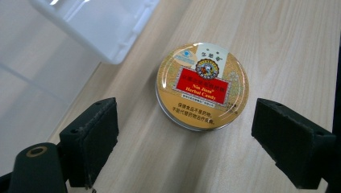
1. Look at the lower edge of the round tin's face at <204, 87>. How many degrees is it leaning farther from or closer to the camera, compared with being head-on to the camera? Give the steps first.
Normal (right, down, forward): [0.07, -0.32, -0.94]
Result: Closer by 23°.
